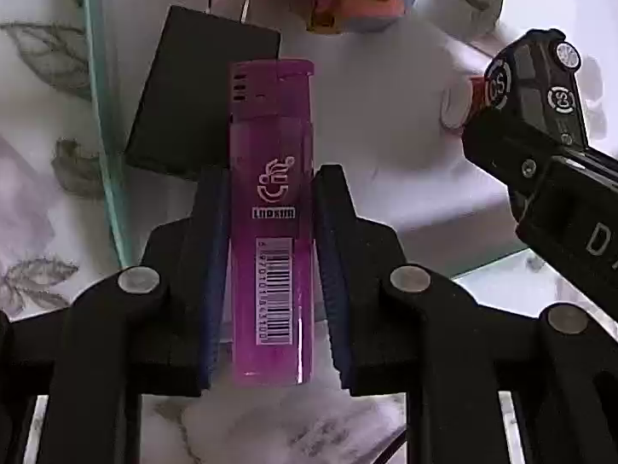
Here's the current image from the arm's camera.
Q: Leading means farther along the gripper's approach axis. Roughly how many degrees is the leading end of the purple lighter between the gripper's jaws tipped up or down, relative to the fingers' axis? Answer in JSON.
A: {"direction": "up", "degrees": 57}
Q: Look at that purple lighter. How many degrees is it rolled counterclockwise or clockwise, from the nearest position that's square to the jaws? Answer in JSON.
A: {"direction": "clockwise", "degrees": 1}
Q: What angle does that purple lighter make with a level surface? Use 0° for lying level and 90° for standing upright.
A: 1°.
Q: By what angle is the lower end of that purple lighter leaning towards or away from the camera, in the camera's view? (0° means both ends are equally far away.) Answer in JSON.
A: {"direction": "away", "degrees": 2}
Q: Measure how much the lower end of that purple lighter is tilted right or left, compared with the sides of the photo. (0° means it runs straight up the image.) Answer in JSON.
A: {"direction": "left", "degrees": 1}
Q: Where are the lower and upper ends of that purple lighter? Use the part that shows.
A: [269, 385] and [273, 59]
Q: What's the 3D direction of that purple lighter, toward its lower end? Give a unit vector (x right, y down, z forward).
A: x=0.00, y=1.00, z=0.04
